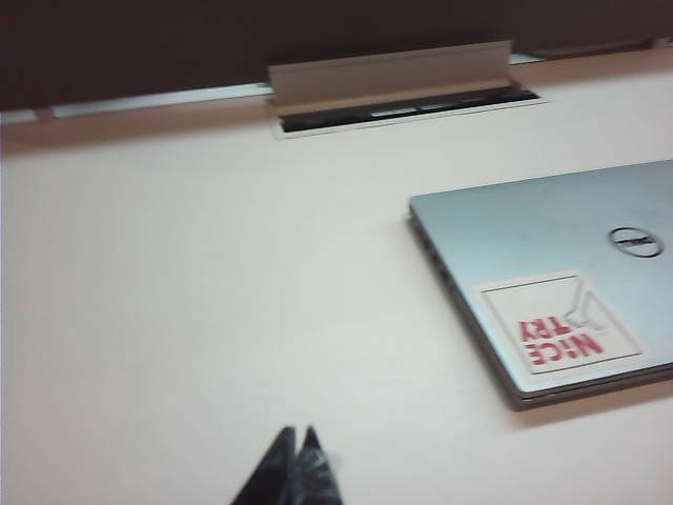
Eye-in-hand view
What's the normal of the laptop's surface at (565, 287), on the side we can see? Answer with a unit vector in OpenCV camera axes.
[-0.03, -0.77, -0.64]
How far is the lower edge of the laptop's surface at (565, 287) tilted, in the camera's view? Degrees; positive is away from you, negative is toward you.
-48
